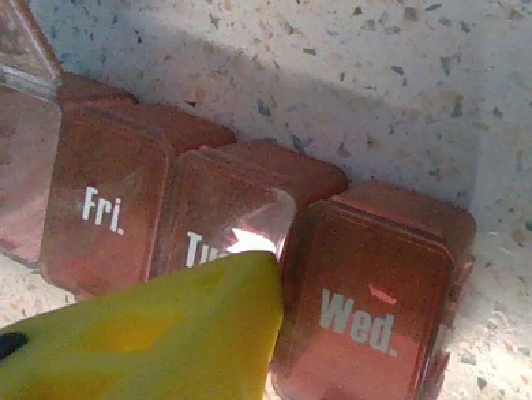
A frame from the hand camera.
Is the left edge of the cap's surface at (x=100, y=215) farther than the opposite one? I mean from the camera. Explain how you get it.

Normal (right, down, forward): (-0.57, 0.25, -0.79)
Result: Yes.

